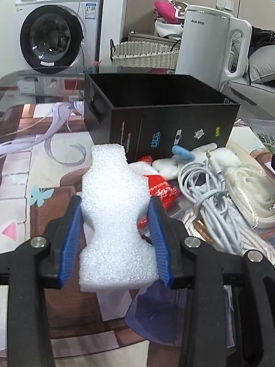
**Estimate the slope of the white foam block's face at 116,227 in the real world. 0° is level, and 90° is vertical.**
8 degrees.

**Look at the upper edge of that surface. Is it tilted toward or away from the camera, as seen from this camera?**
Away.

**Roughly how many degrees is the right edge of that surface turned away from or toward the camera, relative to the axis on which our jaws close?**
5 degrees away.

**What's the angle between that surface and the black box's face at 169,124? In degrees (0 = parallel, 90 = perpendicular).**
81 degrees.

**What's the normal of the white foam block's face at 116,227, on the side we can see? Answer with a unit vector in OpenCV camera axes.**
(0.17, -0.62, -0.77)

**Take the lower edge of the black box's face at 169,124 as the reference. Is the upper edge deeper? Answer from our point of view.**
No.

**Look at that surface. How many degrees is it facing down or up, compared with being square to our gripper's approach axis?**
19 degrees down.

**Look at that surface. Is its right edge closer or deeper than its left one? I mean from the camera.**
Deeper.

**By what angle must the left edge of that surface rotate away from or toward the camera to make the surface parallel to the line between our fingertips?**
Turn it 19 degrees away from the camera.

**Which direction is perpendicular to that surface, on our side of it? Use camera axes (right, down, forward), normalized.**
(0.41, 0.65, -0.64)

